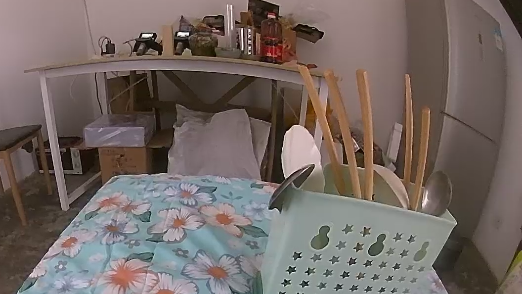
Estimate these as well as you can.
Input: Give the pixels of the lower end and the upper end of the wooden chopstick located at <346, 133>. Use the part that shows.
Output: <357, 198> and <327, 69>
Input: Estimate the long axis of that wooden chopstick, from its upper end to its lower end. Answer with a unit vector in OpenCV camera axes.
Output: [0.31, 0.85, 0.42]
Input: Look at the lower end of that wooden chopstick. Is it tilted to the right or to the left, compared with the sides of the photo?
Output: Right
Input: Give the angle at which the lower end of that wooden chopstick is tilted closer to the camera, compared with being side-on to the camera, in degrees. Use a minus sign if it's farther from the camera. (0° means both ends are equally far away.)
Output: -27
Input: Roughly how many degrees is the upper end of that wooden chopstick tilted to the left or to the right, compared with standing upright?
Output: 23° left
